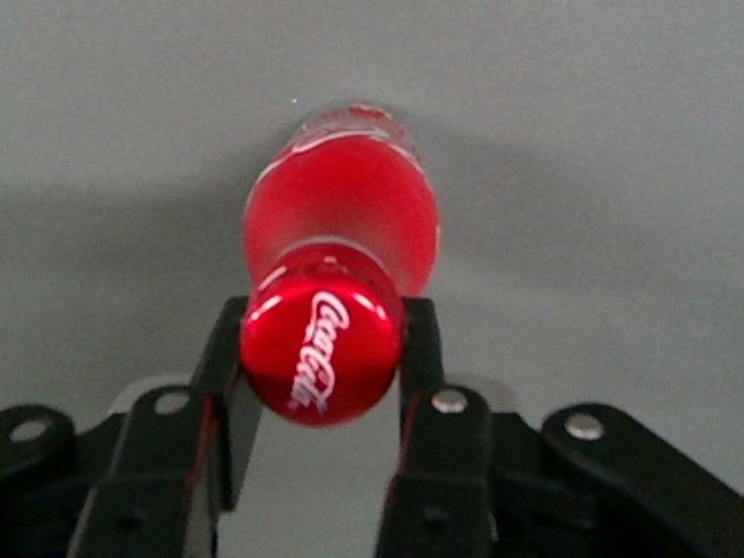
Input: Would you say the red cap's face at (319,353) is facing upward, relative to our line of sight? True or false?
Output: false
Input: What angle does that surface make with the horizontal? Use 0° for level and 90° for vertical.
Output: 5°
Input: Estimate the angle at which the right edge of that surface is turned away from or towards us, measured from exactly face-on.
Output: 0°
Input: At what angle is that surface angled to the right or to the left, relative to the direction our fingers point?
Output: 4° right
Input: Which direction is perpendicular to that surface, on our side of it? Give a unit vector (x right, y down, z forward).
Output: (0.07, 0.31, -0.95)
